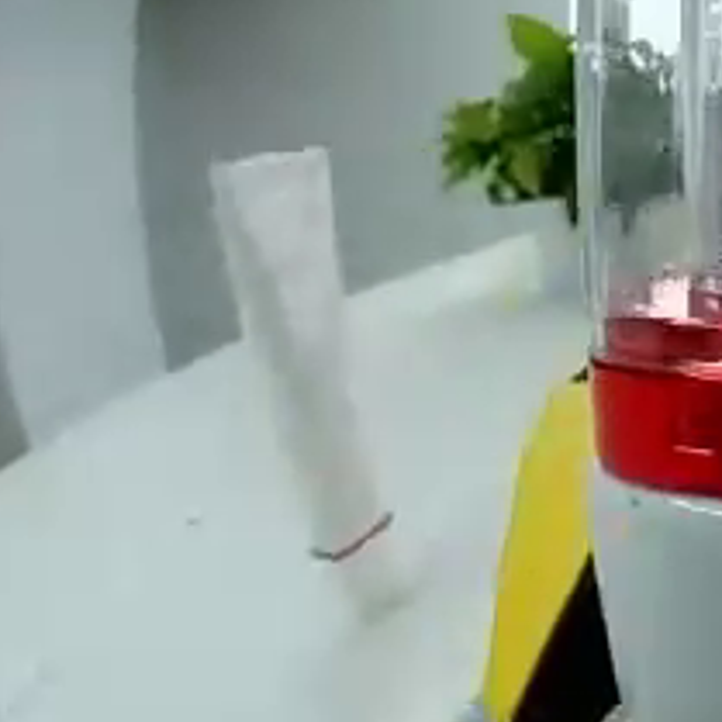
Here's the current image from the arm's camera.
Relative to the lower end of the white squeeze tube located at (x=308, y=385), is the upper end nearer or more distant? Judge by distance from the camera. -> Nearer.
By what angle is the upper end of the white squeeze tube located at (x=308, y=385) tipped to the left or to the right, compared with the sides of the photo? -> 14 degrees to the left.
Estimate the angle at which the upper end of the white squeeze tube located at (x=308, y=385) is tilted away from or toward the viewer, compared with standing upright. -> 2 degrees away from the viewer.
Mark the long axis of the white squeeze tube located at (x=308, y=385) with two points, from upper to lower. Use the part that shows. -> (x=265, y=152) and (x=382, y=611)
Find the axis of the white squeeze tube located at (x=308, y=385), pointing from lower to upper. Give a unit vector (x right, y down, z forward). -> x=-0.26, y=-0.95, z=-0.16
